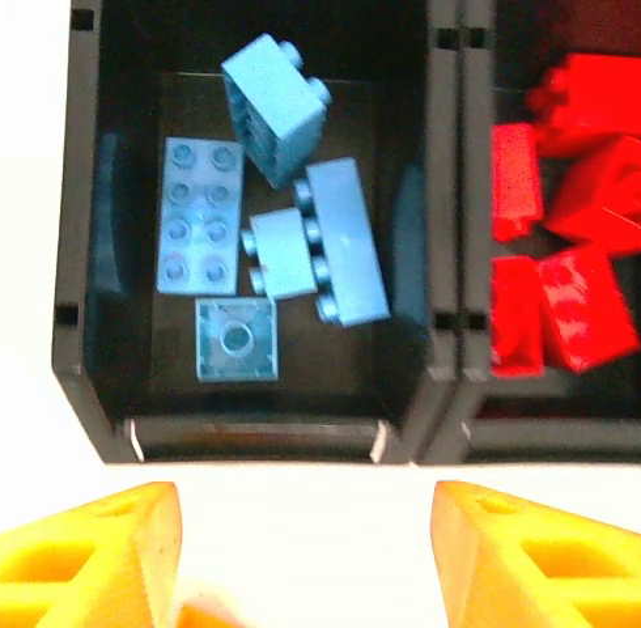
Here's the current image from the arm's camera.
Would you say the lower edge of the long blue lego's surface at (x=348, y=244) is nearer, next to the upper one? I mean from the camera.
yes

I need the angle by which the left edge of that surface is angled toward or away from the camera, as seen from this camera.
7 deg toward

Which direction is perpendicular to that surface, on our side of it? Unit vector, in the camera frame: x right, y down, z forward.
x=0.07, y=-0.08, z=-0.99

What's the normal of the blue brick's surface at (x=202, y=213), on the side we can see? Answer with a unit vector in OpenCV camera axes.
x=0.14, y=-0.06, z=-0.99

